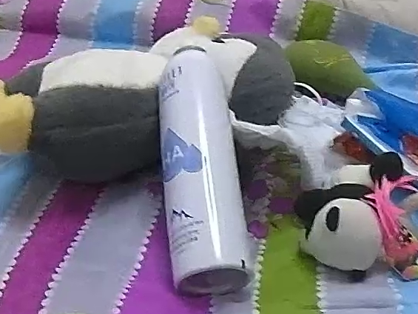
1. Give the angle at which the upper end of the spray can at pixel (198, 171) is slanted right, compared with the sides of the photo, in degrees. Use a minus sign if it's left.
-7
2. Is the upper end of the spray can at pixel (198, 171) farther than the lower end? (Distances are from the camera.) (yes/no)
yes
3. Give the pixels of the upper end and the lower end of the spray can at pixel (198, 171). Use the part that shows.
(186, 46) and (216, 295)
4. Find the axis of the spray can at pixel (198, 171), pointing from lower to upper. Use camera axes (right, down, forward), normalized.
x=-0.12, y=-0.83, z=0.55
